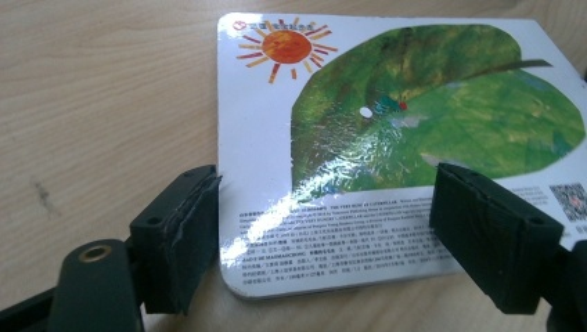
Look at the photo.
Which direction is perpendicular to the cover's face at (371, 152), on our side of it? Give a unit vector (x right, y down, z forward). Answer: x=0.08, y=-0.45, z=-0.89
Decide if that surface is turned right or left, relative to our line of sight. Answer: Right
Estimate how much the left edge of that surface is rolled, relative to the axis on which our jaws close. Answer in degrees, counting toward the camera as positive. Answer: 4
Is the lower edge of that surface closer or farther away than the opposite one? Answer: Closer
